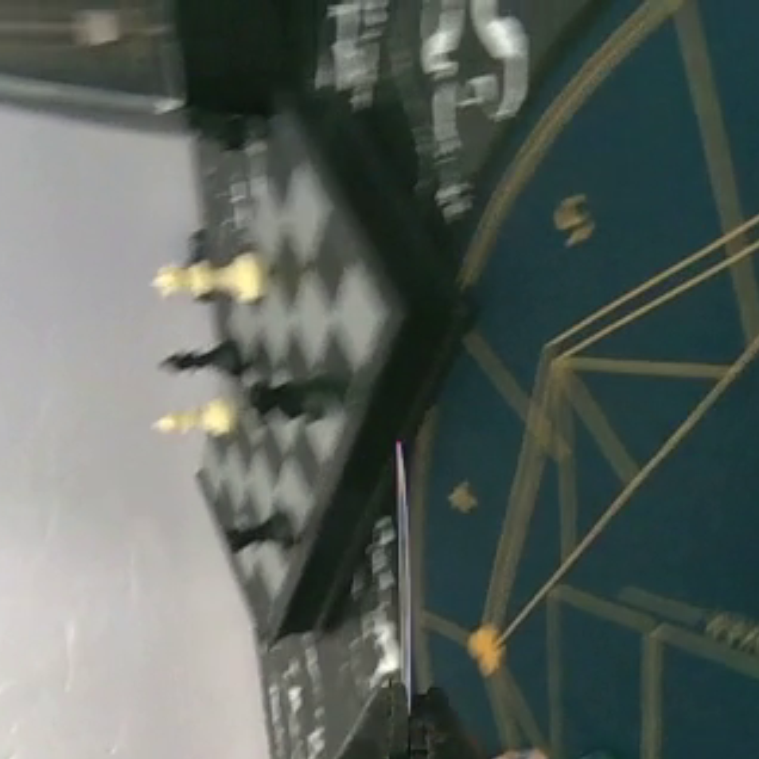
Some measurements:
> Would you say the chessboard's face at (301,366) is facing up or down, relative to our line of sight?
down
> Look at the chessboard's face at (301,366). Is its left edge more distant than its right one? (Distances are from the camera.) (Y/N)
Y
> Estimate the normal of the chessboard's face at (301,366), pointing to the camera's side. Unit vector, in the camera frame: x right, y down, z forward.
[-0.88, 0.10, -0.47]
